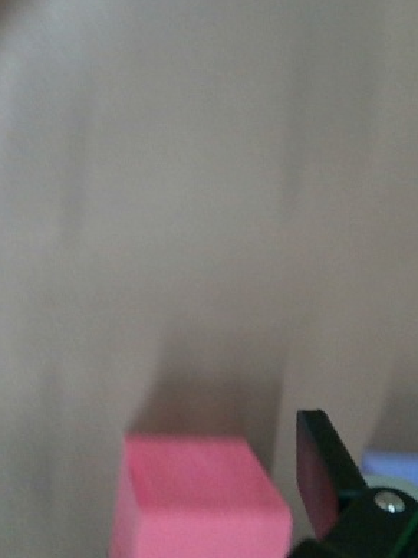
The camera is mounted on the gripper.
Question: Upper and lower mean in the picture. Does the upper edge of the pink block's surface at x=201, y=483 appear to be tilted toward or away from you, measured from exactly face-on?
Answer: away from me

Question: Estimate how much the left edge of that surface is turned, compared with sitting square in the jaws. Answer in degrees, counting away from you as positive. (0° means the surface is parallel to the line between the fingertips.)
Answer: -7

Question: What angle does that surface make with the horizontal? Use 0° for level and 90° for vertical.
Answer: 90 degrees

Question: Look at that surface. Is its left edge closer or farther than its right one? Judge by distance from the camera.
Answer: closer

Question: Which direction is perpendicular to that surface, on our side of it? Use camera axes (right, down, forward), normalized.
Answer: [0.12, -0.98, -0.15]

